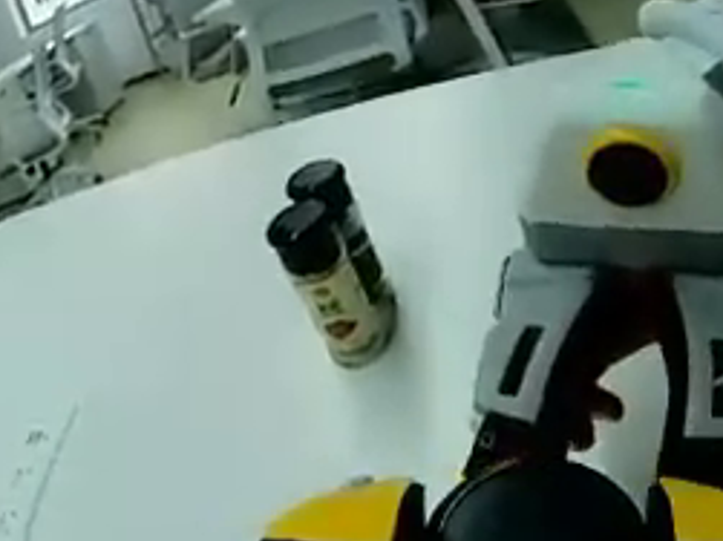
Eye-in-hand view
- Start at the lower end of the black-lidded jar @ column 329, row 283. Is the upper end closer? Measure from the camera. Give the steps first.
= Ends: upper column 290, row 205; lower column 371, row 360
Axis, lower to upper (right, down, forward): (-0.37, -0.76, -0.53)
Result: Yes
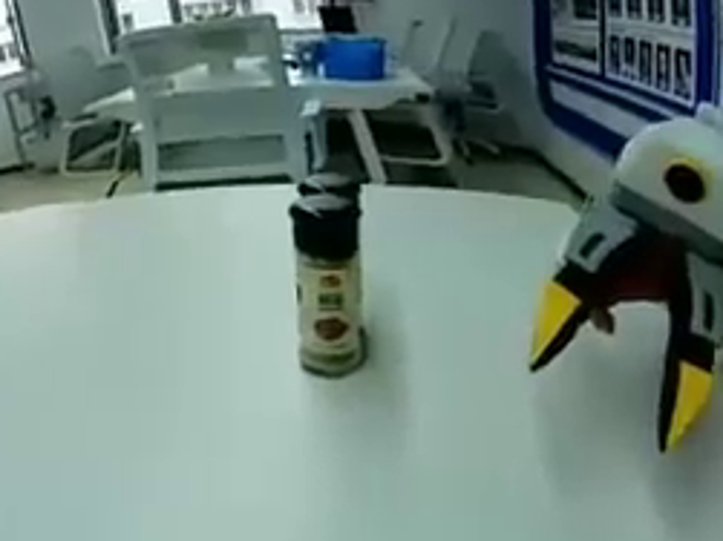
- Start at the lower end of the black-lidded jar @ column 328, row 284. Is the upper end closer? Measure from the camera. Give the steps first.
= Ends: upper column 324, row 194; lower column 330, row 375
Axis, lower to upper (right, down, forward): (0.01, -0.93, -0.37)
Result: Yes
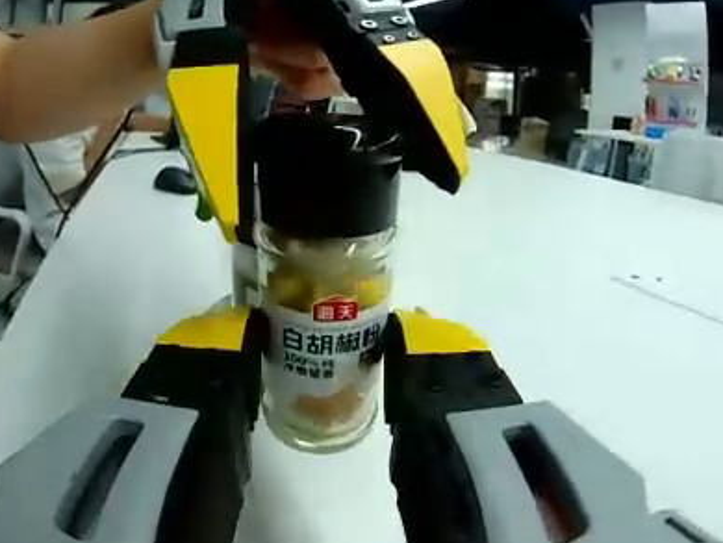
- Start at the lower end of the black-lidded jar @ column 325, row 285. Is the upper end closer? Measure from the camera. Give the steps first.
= Ends: upper column 330, row 115; lower column 318, row 451
Axis, lower to upper (right, down, forward): (0.05, -0.89, -0.45)
Result: Yes
